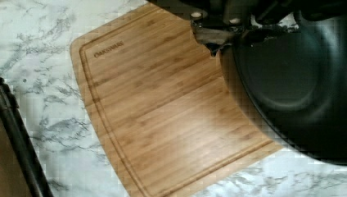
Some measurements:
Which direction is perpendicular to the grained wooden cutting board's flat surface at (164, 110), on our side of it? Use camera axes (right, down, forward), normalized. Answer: [-0.04, -0.10, -0.99]
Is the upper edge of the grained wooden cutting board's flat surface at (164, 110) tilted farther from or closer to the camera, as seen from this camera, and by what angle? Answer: 3° farther from the camera
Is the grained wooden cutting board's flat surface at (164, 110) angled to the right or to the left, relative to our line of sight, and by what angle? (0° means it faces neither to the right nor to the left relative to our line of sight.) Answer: 4° to the left
